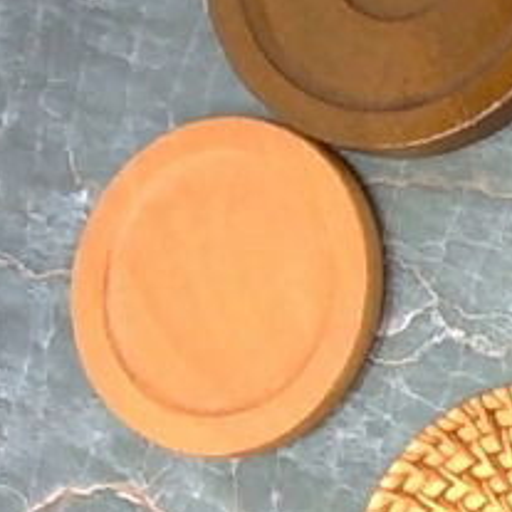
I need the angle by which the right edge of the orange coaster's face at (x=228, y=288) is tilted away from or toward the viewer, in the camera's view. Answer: 38° toward
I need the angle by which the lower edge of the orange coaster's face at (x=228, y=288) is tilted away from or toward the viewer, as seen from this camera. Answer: 7° toward
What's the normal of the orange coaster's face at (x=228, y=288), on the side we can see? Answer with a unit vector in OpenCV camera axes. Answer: (-0.60, -0.13, -0.79)
